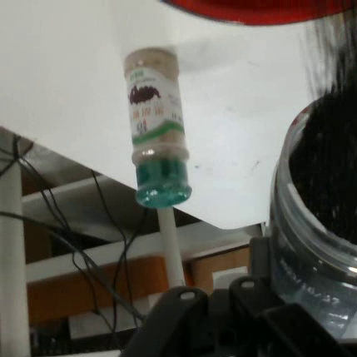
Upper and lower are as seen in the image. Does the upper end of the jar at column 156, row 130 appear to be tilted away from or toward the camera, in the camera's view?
Away.
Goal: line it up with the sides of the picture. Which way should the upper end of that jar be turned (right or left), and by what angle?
Turn it 7 degrees right.
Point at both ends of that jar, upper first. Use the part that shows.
column 146, row 48 and column 166, row 206
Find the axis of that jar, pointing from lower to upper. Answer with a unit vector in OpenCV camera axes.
(-0.12, -0.94, 0.32)
